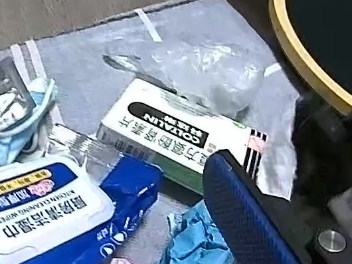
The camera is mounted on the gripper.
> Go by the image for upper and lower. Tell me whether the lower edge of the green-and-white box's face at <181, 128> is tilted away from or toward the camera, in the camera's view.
Toward.
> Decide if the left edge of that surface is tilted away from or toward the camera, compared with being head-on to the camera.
Toward.
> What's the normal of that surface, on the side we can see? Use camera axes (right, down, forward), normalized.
x=0.33, y=-0.70, z=-0.63
